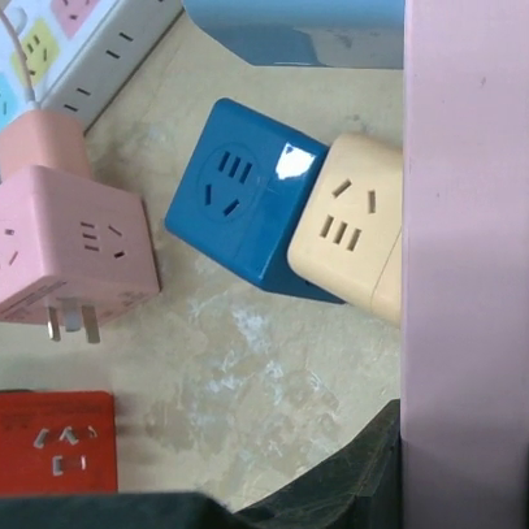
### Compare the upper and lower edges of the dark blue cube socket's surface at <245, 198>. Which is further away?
upper

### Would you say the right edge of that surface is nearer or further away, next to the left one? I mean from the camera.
nearer

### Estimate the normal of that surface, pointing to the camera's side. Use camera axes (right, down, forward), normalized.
[-0.65, -0.15, -0.75]

